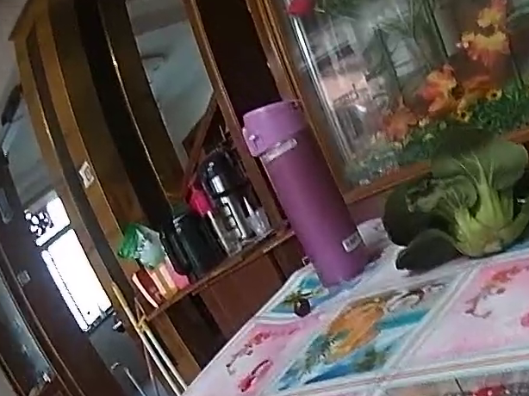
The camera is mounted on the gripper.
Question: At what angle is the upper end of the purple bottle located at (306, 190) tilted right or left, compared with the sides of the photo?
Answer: 26 degrees left

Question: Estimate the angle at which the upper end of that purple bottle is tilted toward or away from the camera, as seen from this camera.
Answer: 2 degrees toward

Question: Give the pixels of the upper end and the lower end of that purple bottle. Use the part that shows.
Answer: (265, 101) and (351, 279)

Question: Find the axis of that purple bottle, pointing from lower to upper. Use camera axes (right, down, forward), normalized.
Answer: x=-0.50, y=-0.87, z=-0.01

